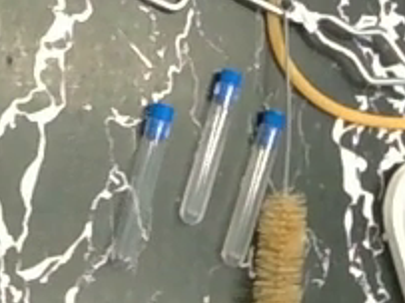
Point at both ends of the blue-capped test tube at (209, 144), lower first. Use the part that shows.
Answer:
(189, 224) and (229, 69)
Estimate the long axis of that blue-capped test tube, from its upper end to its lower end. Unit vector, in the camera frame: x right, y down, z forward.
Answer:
x=-0.27, y=0.96, z=-0.07
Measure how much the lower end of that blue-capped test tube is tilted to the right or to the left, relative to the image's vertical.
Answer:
left by 15 degrees
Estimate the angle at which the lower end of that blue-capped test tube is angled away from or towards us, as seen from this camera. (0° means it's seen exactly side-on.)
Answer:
towards by 5 degrees
